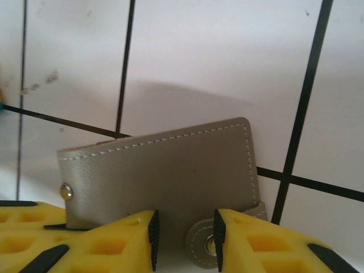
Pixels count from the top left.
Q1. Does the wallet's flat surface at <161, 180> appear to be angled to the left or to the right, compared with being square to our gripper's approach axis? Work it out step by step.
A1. Normal (right, down, forward): (0.26, 0.06, -0.96)
Fingers: (0.00, -0.44, 0.90)
Result: right

